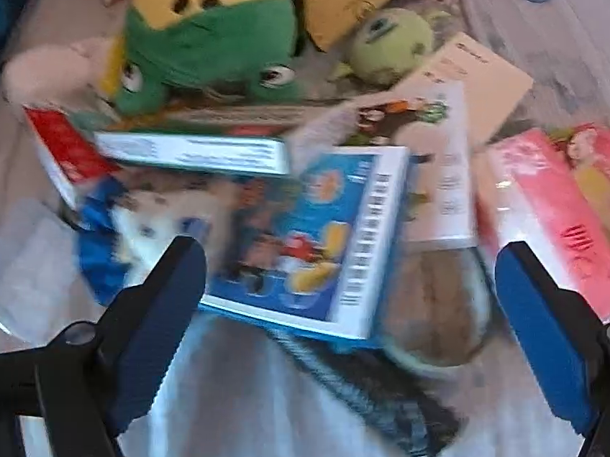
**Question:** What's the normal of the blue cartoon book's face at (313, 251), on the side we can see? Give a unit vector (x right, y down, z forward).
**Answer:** (-0.41, -0.45, -0.80)

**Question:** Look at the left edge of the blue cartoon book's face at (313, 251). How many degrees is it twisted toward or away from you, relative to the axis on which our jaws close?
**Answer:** away by 21°

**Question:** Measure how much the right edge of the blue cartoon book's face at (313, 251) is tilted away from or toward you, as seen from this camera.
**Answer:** toward by 26°

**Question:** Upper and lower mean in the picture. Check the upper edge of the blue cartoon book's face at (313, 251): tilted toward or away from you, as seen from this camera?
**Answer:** away

